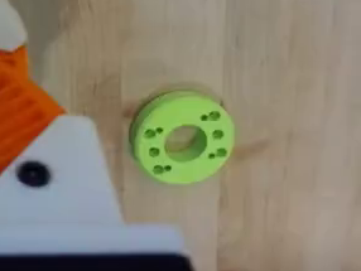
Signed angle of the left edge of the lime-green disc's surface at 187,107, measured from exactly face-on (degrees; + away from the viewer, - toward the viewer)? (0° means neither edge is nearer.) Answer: -26
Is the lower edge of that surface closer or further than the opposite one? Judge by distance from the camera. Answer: further
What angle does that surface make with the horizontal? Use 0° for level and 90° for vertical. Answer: 1 degree
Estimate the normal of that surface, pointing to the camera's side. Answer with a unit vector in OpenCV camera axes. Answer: x=0.38, y=0.43, z=-0.82
